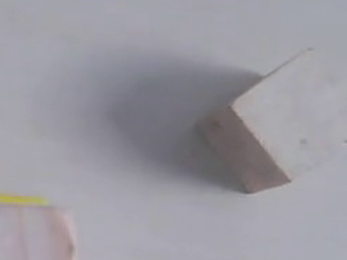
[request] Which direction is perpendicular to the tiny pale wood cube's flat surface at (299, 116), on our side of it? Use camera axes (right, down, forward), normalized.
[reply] [0.28, -0.22, -0.94]
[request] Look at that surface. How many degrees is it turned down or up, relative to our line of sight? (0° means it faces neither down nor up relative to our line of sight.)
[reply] 14° up
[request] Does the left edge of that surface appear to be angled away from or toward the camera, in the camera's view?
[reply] toward
